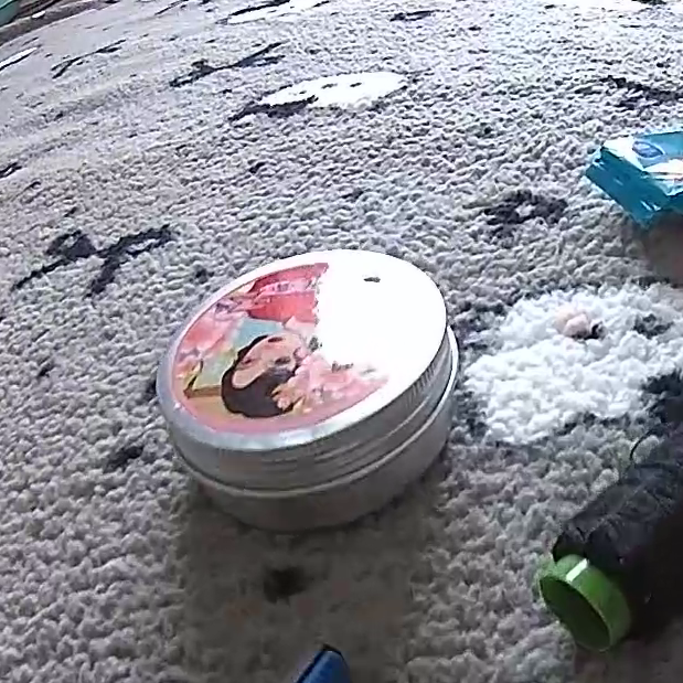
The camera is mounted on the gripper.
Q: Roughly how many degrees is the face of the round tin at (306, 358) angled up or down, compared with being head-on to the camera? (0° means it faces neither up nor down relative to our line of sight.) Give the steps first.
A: Normal (right, down, forward): x=-0.18, y=-0.76, z=-0.62
Result: up by 50 degrees
